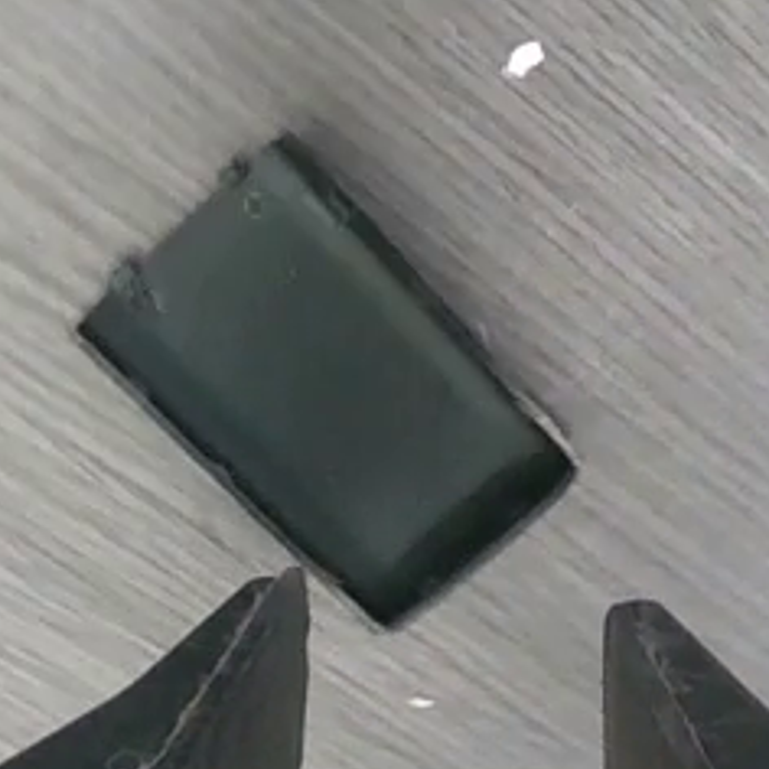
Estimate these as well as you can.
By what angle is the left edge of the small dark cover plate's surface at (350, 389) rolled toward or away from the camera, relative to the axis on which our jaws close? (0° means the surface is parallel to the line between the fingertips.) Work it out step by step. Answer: Normal (right, down, forward): (0.03, 0.30, -0.95)
Line between the fingertips: (1.00, 0.00, -0.06)
Result: Toward the camera by 5 degrees.
